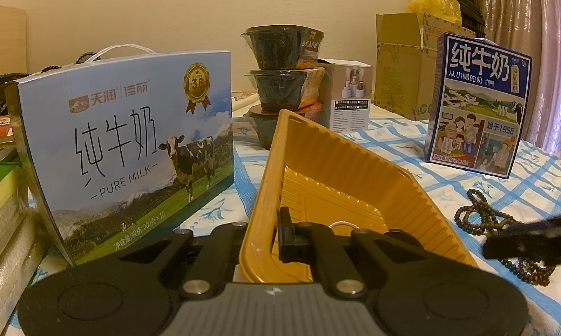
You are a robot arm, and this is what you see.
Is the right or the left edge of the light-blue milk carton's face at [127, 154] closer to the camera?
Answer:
left
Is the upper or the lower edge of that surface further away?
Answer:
lower
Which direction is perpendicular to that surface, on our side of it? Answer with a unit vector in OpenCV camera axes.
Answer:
x=0.91, y=0.20, z=-0.36
